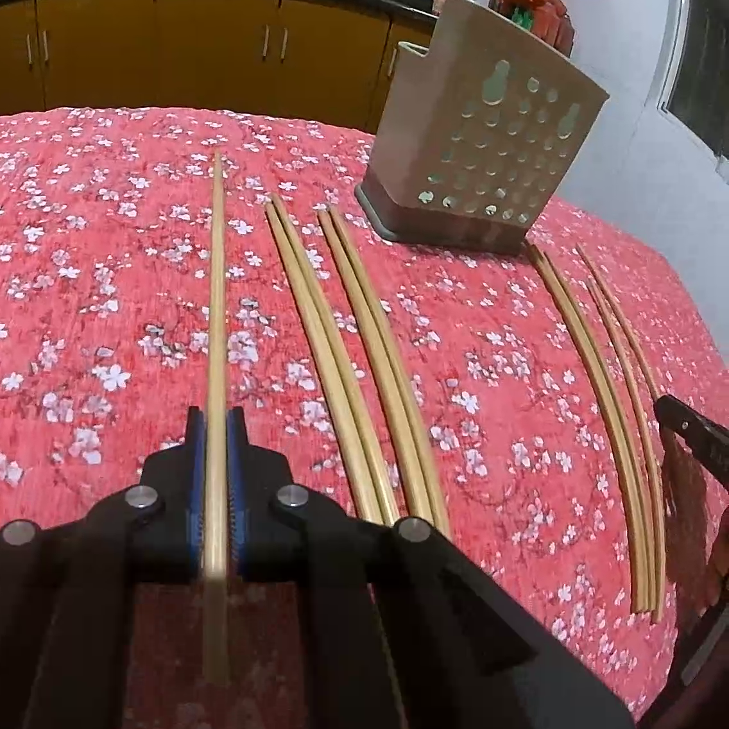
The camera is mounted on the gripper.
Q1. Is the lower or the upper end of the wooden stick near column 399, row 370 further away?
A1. The upper end

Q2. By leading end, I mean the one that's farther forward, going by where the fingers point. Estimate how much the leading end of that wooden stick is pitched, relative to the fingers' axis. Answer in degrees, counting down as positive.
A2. -36

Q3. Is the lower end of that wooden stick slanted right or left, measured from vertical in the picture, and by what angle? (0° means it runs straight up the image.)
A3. Right by 19°

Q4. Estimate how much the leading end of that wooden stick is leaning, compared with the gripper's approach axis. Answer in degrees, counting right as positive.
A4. -4

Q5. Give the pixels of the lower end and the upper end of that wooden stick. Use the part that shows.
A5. column 445, row 539 and column 331, row 207

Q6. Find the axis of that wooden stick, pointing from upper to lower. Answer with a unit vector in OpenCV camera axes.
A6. x=0.27, y=0.84, z=-0.47

